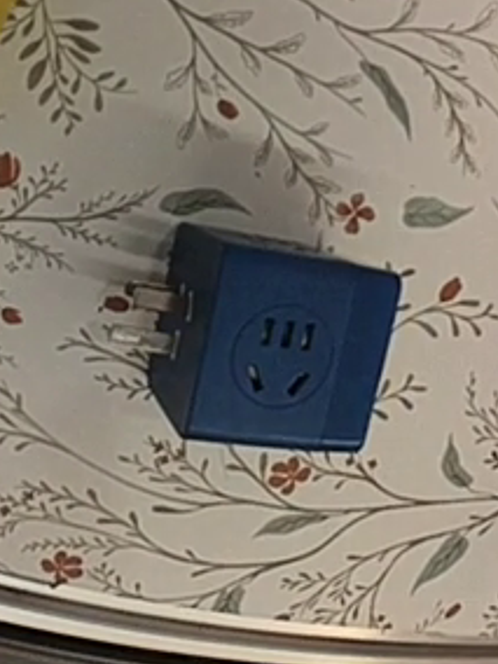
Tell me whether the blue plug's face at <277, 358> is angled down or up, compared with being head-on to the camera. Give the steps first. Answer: Normal (right, down, forward): [0.31, 0.22, -0.93]
Result: Down.
